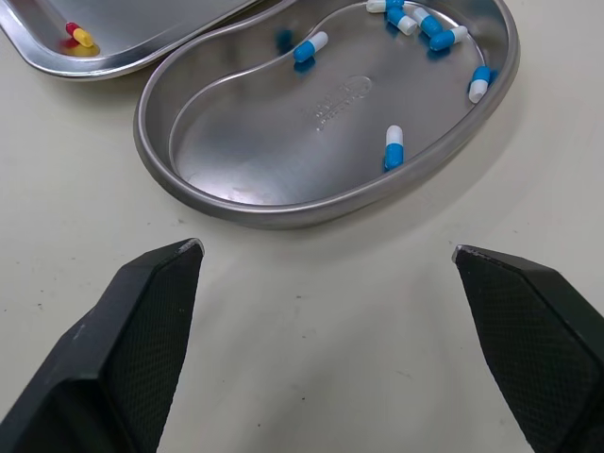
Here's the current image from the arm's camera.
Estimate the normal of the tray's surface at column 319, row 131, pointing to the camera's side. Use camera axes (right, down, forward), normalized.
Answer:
(-0.07, -0.44, -0.90)
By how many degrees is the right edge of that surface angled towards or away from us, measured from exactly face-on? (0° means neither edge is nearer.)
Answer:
Towards by 2°
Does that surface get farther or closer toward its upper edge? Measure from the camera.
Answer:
Farther
